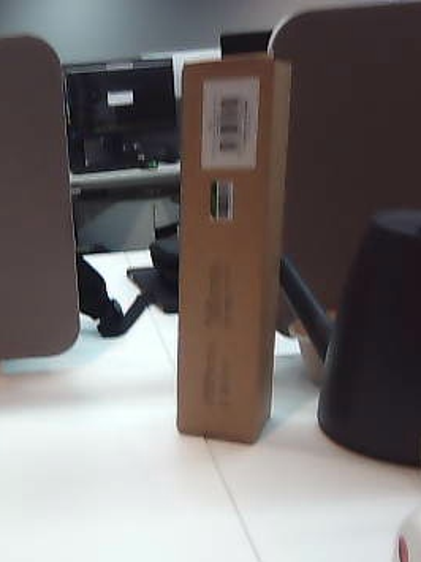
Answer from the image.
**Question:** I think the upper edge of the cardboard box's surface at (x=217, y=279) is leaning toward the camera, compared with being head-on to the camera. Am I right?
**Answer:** Yes.

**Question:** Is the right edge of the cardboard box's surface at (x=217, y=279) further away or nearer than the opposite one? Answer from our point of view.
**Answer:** Nearer.

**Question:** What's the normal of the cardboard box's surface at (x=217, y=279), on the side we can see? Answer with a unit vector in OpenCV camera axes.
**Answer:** x=-0.27, y=0.20, z=-0.94

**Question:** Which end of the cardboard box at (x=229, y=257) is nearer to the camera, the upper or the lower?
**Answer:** Upper.

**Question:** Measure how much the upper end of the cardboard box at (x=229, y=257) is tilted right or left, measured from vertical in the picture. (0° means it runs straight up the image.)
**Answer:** 2° right.

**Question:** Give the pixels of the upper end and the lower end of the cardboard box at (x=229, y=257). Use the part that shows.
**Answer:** (x=238, y=55) and (x=222, y=441)

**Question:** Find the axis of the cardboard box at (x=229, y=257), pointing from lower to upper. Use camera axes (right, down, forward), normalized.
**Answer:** x=0.02, y=-0.98, z=-0.22

